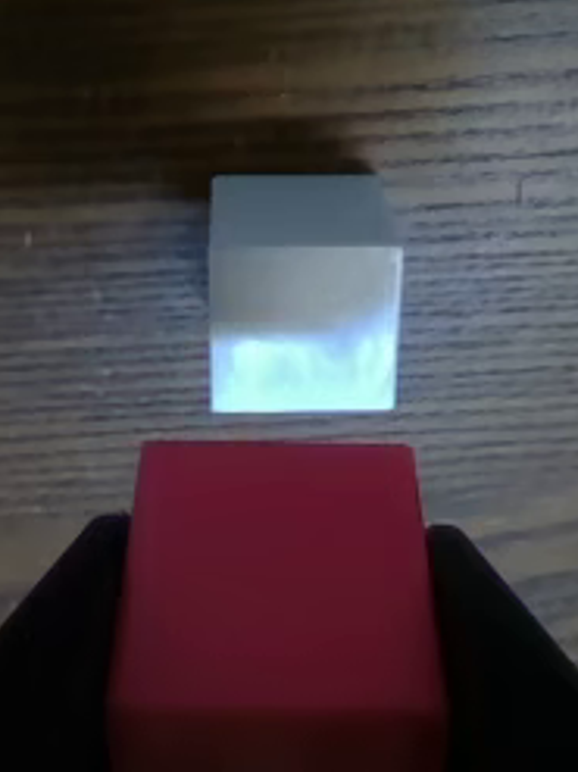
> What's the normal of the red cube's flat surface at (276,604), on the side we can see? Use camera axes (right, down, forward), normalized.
(0.04, -0.71, -0.70)
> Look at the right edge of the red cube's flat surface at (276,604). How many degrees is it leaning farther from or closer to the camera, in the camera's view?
2 degrees farther
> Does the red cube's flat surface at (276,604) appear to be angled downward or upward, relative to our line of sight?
up
